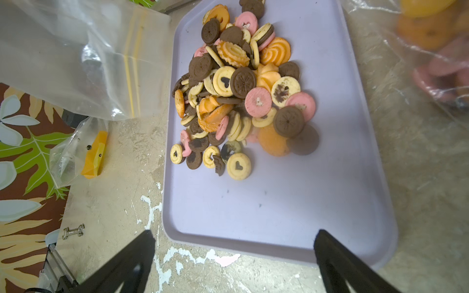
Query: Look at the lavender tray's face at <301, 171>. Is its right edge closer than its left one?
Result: yes
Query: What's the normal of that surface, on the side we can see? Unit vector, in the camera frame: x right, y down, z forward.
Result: (-0.54, -0.20, -0.82)
